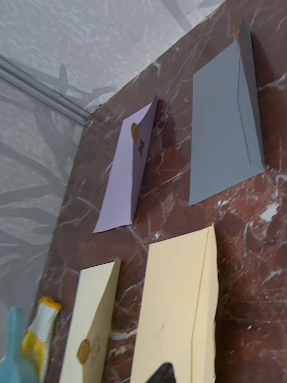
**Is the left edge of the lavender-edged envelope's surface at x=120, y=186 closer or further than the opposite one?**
Further

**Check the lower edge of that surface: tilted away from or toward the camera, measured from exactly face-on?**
Toward

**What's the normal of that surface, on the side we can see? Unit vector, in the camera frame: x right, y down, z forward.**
x=-0.82, y=-0.37, z=-0.44

